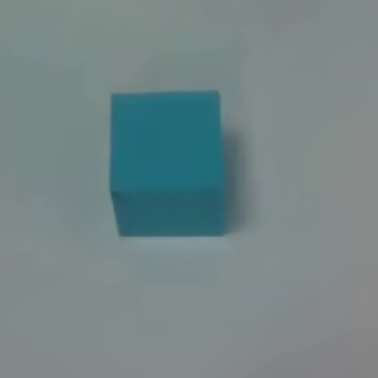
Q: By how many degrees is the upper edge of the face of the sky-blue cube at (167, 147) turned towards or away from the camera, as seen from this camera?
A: 27 degrees away
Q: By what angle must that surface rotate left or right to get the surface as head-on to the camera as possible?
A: turn it 1 degree right
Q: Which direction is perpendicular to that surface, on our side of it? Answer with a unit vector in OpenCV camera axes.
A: [0.01, -0.42, -0.91]
